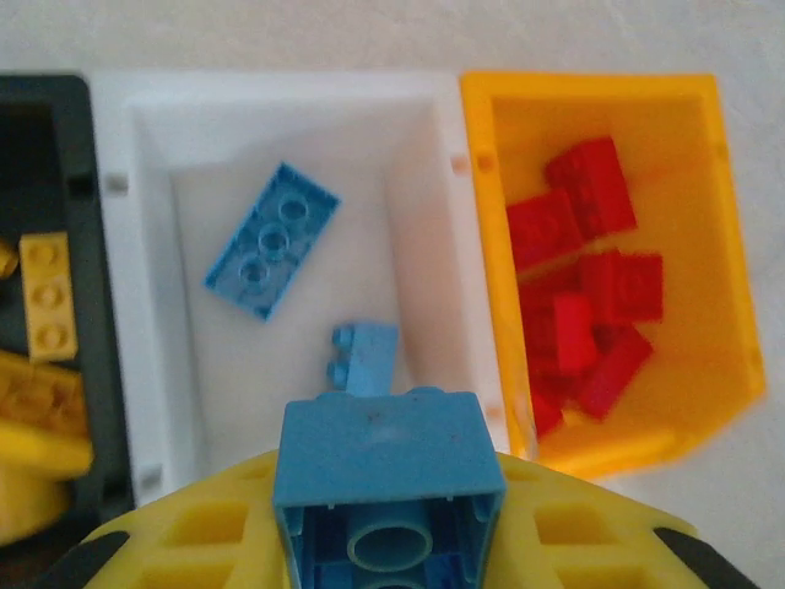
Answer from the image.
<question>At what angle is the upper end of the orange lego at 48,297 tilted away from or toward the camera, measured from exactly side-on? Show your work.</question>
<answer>Ends: upper 42,233; lower 54,360
Axis, lower to upper (right, down, forward): x=-0.13, y=-0.99, z=0.05
Result: 6 degrees away from the camera.</answer>
